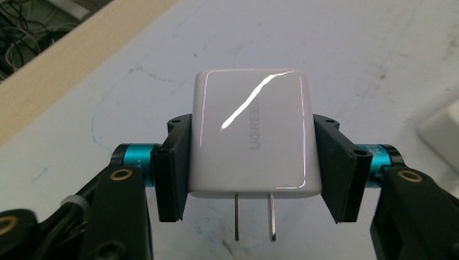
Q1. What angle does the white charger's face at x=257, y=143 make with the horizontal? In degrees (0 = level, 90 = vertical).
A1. 6°

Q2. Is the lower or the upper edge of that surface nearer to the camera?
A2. the lower edge

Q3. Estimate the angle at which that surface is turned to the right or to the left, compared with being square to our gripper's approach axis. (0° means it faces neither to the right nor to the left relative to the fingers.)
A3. 3° to the left

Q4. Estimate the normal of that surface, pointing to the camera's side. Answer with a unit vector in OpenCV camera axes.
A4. (-0.04, -0.32, -0.95)

